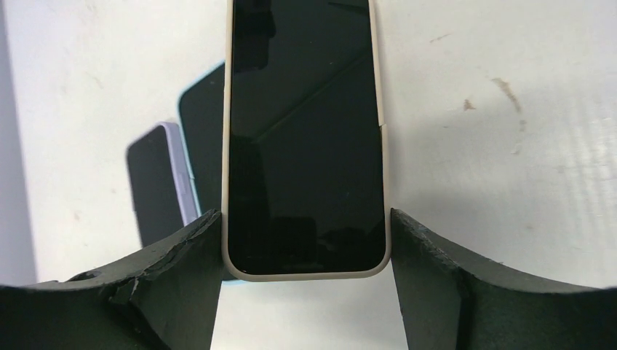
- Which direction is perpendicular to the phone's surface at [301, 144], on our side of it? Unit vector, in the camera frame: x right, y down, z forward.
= x=-0.02, y=-0.20, z=-0.98
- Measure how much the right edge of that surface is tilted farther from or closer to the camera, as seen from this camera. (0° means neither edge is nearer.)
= Closer to the camera by 2 degrees.
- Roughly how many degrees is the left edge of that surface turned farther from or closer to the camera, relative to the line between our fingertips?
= 0 degrees.
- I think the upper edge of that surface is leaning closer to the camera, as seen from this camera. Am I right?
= No.
